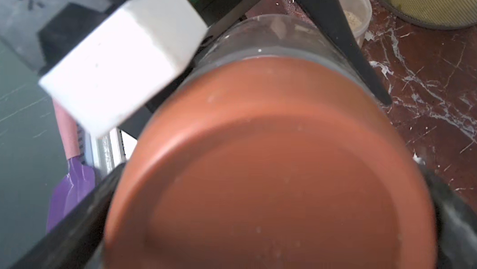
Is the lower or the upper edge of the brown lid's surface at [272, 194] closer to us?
the upper edge
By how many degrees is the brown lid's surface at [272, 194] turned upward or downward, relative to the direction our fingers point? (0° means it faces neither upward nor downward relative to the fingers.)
17° upward
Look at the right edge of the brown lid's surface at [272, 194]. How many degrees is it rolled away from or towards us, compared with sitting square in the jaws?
2° away from us
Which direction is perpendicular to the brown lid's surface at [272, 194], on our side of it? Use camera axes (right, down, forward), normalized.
[-0.05, 0.52, -0.85]
